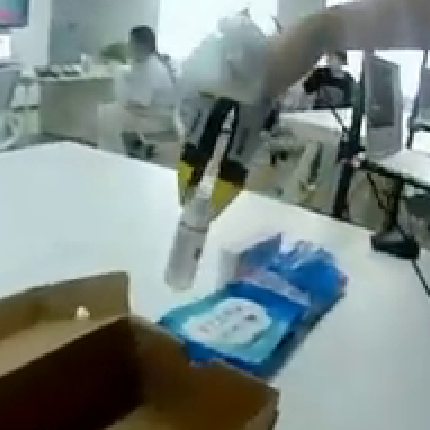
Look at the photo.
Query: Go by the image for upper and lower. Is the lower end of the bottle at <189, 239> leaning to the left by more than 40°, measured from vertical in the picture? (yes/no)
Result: No
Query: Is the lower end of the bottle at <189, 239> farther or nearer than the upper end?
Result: Farther
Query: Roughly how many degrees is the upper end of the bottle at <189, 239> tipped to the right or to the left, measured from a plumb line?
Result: 9° to the right
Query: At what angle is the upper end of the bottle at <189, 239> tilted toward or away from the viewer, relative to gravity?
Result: 4° toward the viewer
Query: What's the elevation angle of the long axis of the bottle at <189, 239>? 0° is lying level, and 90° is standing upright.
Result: 80°
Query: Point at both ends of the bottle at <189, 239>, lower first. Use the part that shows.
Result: <175, 289> and <203, 188>
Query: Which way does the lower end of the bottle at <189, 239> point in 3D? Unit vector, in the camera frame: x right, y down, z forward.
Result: (-0.26, 0.88, 0.39)
